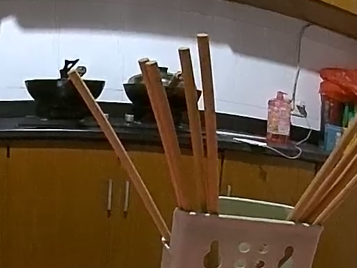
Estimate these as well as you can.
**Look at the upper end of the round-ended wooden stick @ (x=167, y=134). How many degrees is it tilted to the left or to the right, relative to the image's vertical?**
13 degrees to the left

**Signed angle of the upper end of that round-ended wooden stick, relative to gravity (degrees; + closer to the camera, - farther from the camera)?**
28

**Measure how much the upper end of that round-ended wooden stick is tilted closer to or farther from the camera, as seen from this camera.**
31 degrees closer to the camera

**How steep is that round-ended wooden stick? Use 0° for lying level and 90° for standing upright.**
59 degrees

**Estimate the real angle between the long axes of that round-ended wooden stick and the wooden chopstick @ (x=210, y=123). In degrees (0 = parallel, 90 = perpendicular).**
8 degrees

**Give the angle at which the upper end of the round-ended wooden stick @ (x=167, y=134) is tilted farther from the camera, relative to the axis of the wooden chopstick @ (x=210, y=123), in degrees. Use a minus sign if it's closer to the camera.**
-5

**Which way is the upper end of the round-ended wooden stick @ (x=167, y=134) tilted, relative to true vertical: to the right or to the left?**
to the left

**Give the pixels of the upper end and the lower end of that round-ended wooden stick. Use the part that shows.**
(x=147, y=58) and (x=183, y=211)

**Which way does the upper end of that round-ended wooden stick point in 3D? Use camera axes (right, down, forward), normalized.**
(-0.16, -0.85, -0.50)

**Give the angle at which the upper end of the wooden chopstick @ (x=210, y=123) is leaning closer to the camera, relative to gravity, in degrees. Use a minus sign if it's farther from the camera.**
23

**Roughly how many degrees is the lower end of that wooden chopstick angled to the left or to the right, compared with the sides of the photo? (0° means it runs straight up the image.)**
4 degrees to the right

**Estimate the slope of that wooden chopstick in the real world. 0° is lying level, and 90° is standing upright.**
66 degrees

